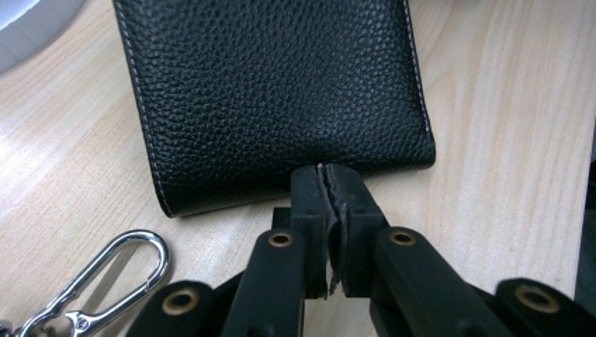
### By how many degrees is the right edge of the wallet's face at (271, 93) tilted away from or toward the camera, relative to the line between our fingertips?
6° away from the camera.

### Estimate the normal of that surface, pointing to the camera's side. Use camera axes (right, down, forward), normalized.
x=0.11, y=-0.01, z=-0.99

